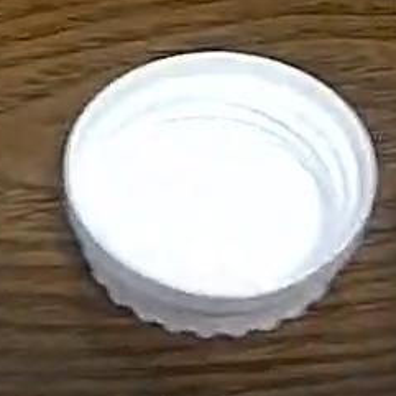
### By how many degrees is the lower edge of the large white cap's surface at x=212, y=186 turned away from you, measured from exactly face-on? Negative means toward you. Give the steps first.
Normal (right, down, forward): [0.05, -0.54, -0.84]
Result: -33

